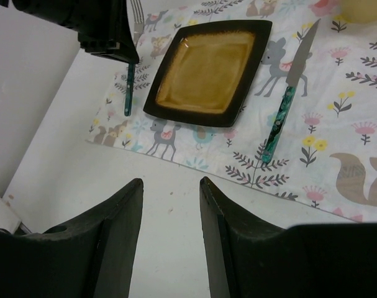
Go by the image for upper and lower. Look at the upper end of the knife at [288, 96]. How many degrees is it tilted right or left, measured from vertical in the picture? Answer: 19° right
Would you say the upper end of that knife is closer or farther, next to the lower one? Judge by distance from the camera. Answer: farther
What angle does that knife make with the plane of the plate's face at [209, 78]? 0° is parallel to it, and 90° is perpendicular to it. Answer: 1°
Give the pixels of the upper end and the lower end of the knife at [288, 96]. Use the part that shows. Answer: [314, 18] and [265, 162]
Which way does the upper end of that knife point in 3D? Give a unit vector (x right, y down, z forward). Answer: (0.37, -0.91, 0.18)
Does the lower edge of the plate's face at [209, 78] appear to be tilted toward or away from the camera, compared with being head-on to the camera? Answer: toward
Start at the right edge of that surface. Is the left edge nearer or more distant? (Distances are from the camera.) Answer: more distant
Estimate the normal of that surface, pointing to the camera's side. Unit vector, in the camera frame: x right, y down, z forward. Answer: (-0.49, -0.34, -0.80)
